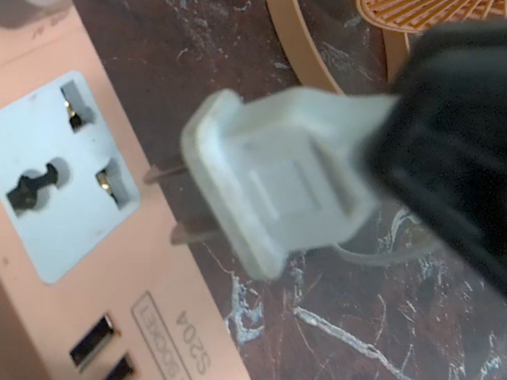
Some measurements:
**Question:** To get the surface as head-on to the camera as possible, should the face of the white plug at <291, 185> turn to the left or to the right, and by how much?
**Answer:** Turn it right by 11°.

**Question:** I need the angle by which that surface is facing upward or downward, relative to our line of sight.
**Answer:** Down by 32°.

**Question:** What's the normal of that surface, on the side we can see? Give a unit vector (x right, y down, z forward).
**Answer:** x=-0.21, y=0.53, z=-0.82

